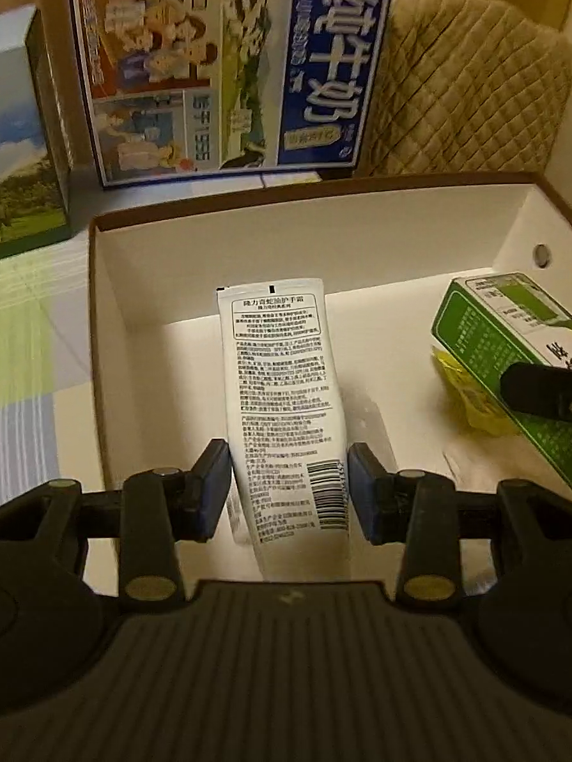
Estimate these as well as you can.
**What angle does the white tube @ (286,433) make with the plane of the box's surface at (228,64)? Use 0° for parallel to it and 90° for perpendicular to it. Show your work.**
Ends: upper (270,282); lower (303,584)
Axis, lower to upper (right, down, forward): x=-0.10, y=-0.90, z=0.43
Other normal: x=0.21, y=0.85, z=-0.48
Result: 83 degrees.

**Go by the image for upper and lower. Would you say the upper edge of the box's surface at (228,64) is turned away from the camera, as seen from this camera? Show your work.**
Normal (right, down, forward): x=0.21, y=0.85, z=-0.48
Result: No.

